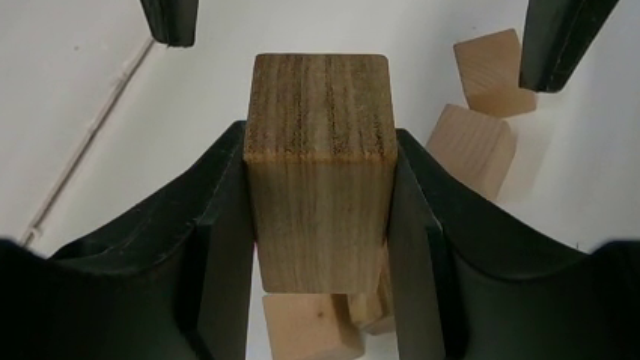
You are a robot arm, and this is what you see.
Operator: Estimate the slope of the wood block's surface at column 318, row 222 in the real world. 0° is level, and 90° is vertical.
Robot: 79 degrees
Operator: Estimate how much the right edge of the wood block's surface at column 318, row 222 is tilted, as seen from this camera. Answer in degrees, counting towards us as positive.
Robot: 1
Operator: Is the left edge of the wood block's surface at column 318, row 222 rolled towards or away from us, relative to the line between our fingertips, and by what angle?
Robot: 0 degrees
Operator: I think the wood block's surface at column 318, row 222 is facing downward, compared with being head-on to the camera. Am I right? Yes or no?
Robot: yes
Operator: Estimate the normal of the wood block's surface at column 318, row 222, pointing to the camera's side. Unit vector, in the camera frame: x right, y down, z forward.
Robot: x=0.00, y=0.82, z=-0.57
